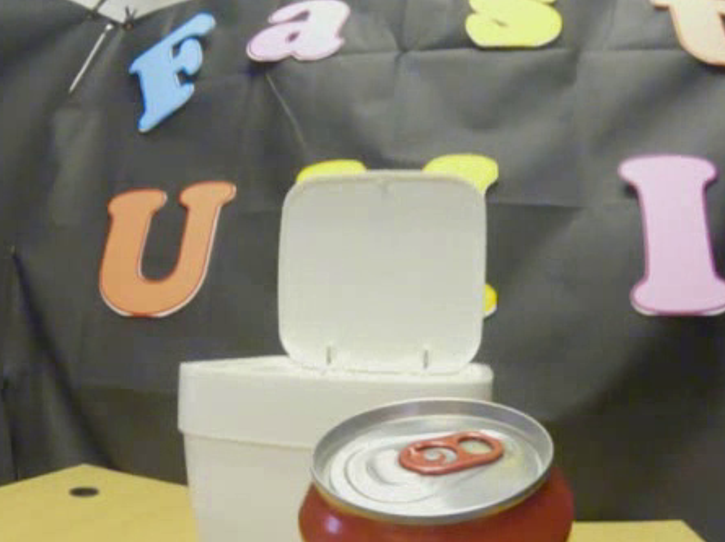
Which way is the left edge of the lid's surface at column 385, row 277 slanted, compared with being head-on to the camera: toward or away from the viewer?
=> away from the viewer
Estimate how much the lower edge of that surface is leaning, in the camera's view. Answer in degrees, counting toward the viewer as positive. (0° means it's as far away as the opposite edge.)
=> 4
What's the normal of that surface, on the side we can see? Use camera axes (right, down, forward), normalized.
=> x=-0.22, y=-0.09, z=-0.97
